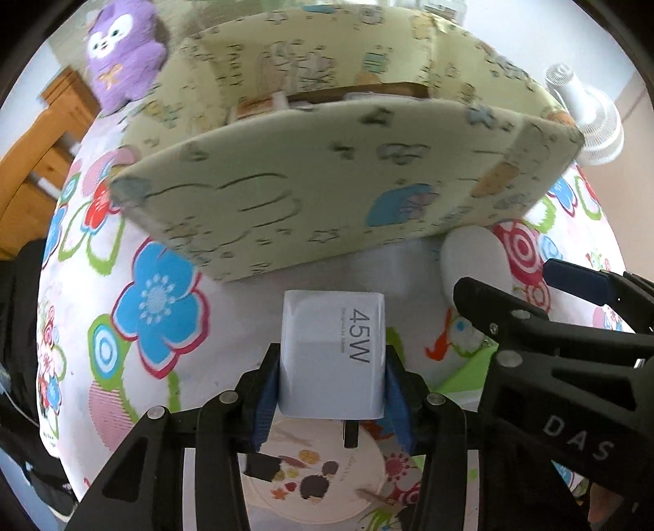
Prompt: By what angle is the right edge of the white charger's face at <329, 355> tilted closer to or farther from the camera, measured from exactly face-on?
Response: 2° closer

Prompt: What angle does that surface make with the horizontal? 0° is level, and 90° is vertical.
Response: 4°

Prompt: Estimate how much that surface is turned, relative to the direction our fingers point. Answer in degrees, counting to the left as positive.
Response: 3

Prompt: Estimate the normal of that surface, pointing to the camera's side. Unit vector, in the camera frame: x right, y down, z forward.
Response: [-0.05, -0.38, -0.92]

